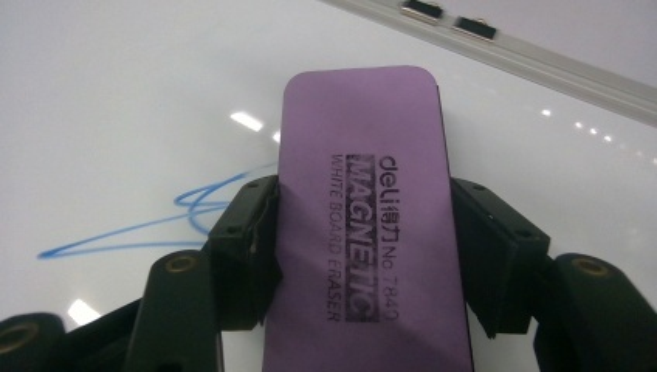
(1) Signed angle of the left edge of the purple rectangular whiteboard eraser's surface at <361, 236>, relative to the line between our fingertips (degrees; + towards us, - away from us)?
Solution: -7
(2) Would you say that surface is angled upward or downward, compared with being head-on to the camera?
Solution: Upward
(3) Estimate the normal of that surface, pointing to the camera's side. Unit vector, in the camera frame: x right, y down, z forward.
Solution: [-0.11, -0.30, -0.95]
